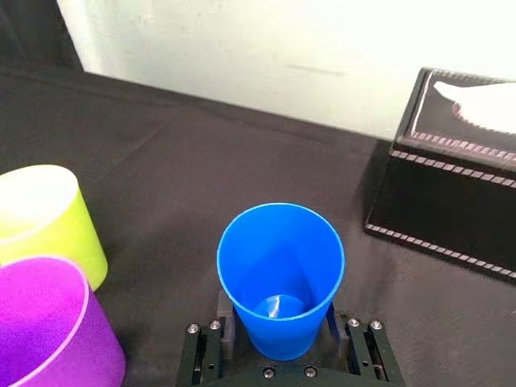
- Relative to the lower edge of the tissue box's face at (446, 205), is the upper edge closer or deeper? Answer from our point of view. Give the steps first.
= Normal (right, down, forward): x=-0.46, y=0.63, z=-0.62
Result: Closer.
